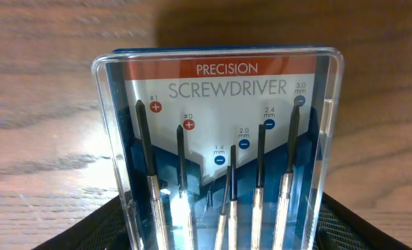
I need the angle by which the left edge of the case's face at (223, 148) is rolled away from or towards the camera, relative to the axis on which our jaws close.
0°
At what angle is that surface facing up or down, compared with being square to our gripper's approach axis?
6° up
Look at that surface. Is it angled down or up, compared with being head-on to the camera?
down
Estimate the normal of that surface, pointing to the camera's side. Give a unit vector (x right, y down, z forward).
(-0.06, 0.31, -0.95)
